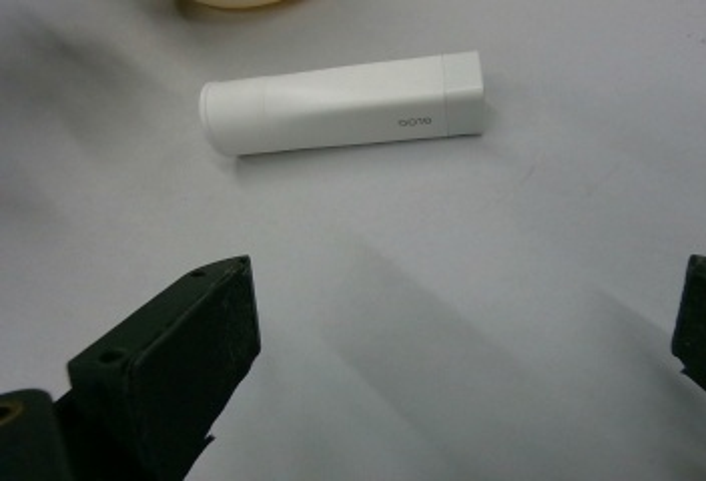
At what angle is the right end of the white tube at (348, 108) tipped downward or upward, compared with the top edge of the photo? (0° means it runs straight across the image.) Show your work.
Ends: right (483, 92); left (203, 125)
Result: 7 degrees up
